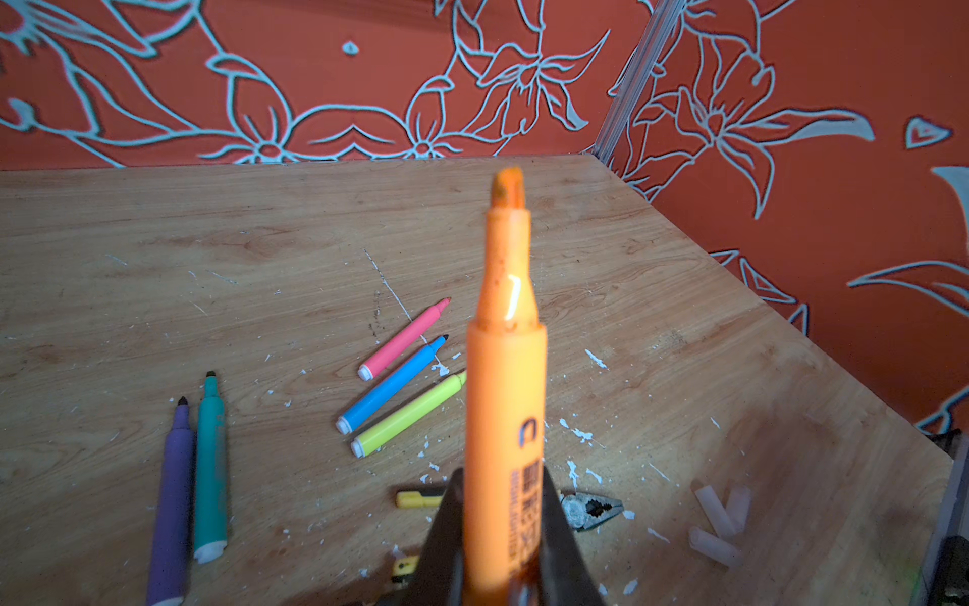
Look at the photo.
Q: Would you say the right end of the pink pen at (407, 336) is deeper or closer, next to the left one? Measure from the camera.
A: deeper
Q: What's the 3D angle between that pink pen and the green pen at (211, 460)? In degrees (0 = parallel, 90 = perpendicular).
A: 61 deg
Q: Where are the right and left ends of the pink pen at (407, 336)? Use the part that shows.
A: (450, 298) and (360, 377)
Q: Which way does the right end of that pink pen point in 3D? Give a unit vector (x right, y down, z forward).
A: [0.55, -0.52, 0.65]
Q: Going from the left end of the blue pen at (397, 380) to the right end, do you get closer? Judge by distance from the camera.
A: no
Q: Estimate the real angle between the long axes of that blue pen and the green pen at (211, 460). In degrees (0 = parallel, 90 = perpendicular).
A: 64 deg
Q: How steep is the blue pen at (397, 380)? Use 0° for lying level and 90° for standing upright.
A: 0 deg
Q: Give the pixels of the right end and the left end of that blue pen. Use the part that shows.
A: (448, 335) and (340, 431)
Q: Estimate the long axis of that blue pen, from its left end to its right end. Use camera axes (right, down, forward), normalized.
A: [0.59, -0.49, 0.65]
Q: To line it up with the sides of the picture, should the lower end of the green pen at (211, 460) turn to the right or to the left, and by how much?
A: turn it right by 1 deg
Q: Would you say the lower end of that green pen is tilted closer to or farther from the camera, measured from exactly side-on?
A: closer
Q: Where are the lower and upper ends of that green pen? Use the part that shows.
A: (209, 561) and (212, 371)
